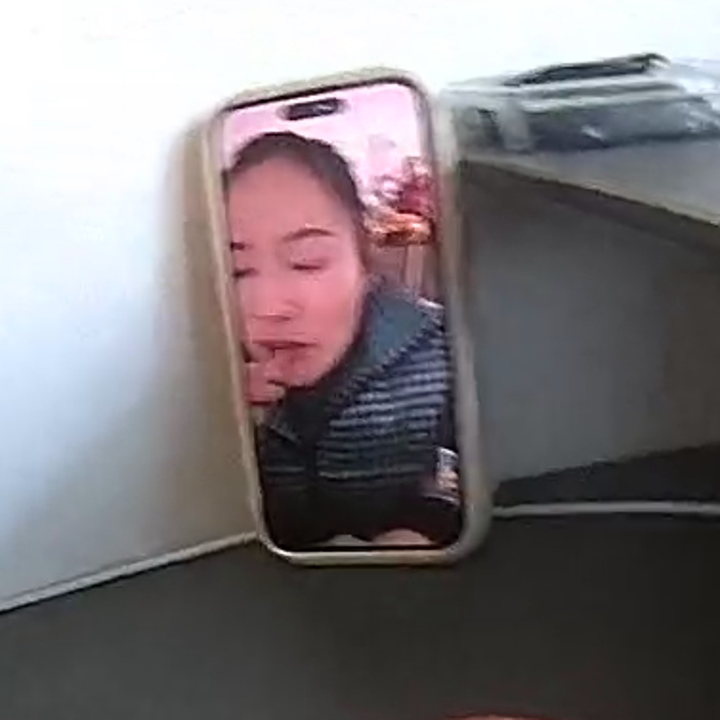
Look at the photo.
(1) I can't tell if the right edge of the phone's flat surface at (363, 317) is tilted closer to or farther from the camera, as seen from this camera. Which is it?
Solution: Closer
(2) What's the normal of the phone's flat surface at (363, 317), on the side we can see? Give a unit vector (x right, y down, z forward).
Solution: [-0.41, 0.08, -0.91]
